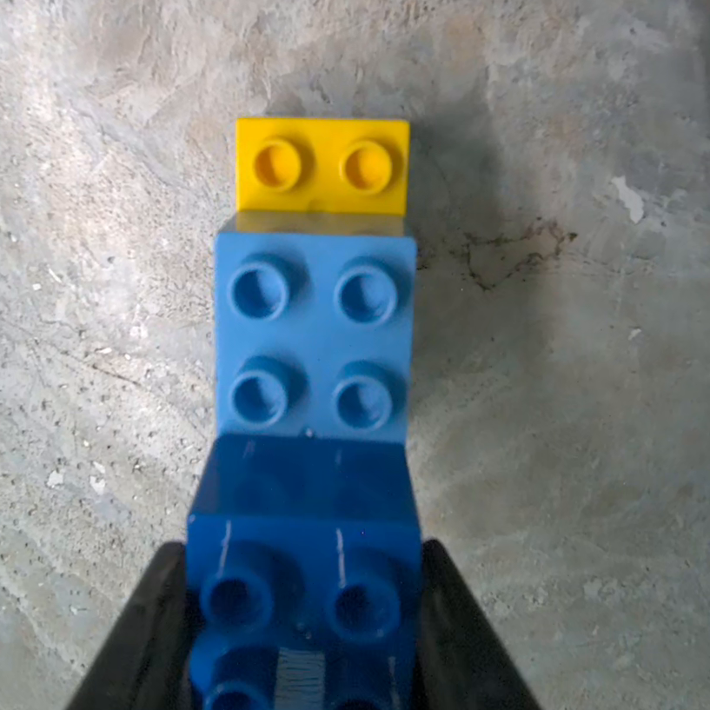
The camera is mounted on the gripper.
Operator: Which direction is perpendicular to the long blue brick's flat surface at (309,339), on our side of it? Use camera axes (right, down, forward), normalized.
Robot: x=0.06, y=0.27, z=-0.96
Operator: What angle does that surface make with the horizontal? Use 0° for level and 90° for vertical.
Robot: 10 degrees.
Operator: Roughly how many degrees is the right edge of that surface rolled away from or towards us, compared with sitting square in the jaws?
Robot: Towards us by 2 degrees.
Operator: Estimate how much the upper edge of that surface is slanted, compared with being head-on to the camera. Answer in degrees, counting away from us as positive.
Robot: -14
